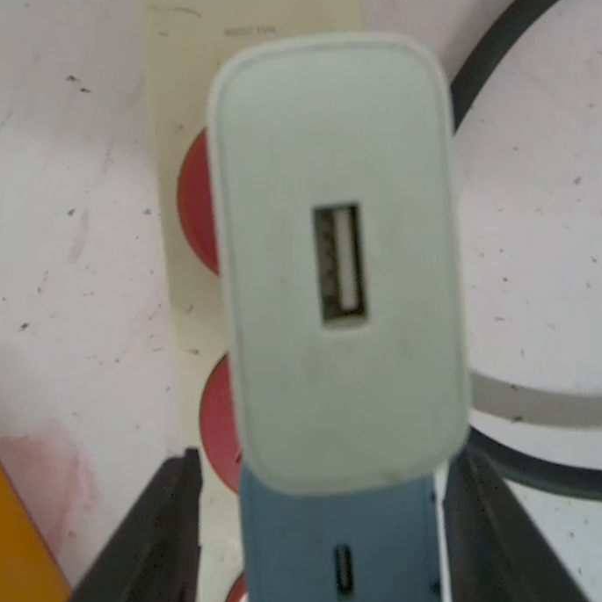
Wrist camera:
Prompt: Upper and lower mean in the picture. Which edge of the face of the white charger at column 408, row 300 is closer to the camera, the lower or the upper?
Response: upper

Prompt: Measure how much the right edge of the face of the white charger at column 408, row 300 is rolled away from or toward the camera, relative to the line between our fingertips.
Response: 3° away

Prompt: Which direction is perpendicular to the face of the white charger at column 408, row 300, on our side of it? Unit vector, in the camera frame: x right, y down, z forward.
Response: (0.01, 0.27, -0.96)

